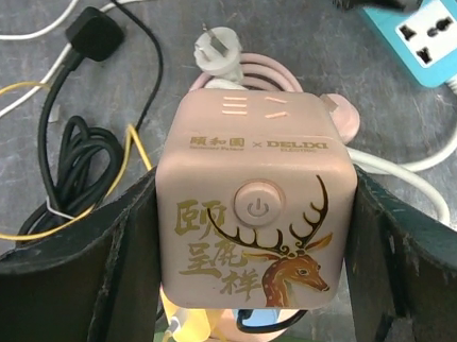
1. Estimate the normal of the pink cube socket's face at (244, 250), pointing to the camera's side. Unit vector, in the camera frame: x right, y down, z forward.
x=-0.02, y=0.45, z=-0.90
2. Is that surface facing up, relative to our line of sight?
No.
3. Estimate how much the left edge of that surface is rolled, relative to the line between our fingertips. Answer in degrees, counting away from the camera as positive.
-3
